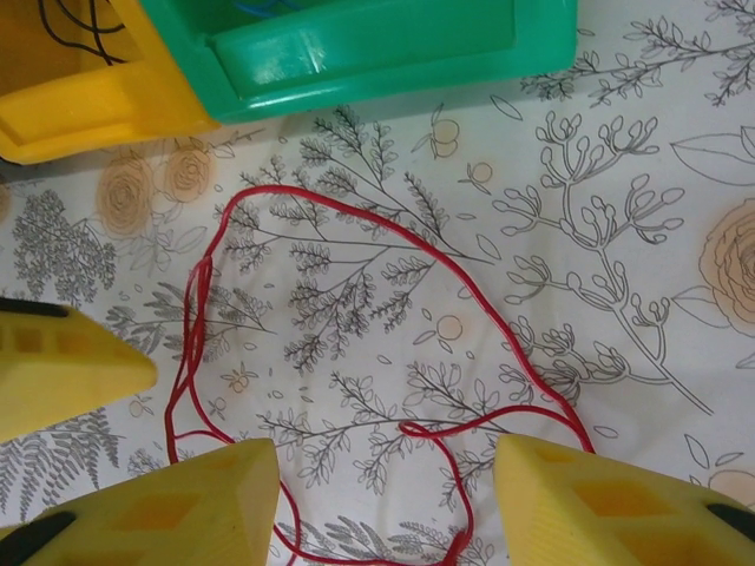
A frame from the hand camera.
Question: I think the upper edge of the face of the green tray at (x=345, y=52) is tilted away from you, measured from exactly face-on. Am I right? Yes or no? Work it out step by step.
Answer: Normal (right, down, forward): [-0.25, 0.64, -0.73]
Result: no

